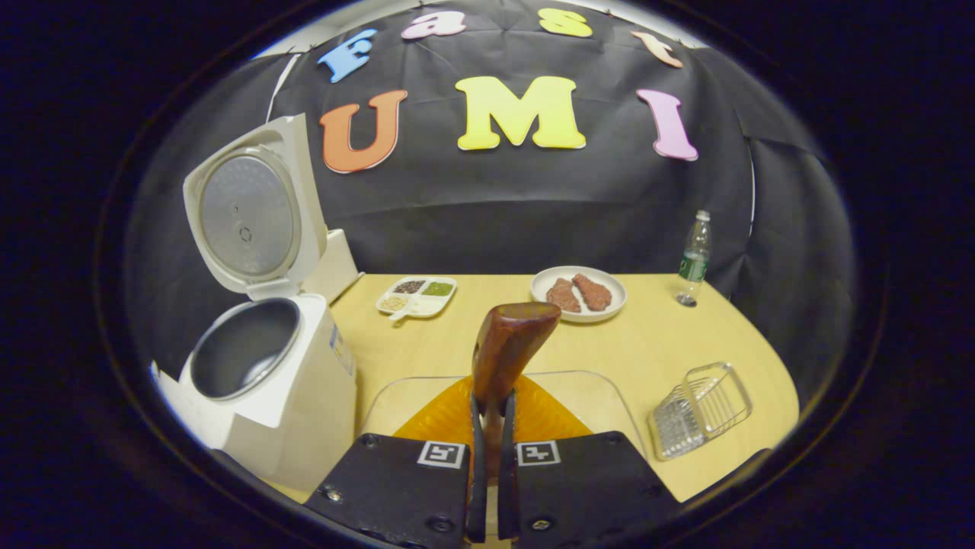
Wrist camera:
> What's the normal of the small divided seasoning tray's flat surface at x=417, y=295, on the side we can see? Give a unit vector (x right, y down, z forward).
x=-0.04, y=-0.89, z=-0.45
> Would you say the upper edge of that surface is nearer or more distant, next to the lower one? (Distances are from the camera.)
more distant
